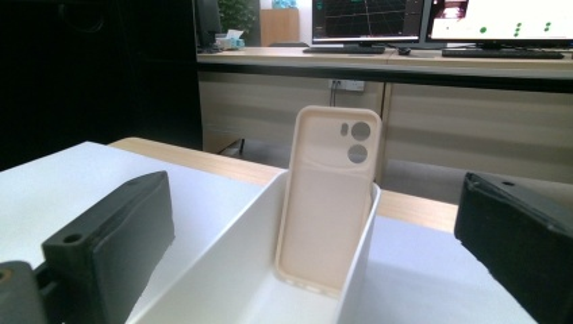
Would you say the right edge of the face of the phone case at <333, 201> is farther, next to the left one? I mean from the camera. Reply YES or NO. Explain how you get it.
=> Normal (right, down, forward): (-0.31, -0.04, -0.95)
Result: NO
